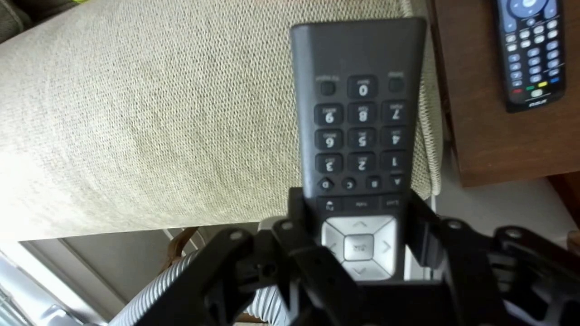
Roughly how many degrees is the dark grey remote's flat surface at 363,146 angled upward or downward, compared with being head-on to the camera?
downward by 19°

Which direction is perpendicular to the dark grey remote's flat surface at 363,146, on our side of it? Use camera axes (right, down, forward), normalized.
[-0.05, 0.37, -0.93]

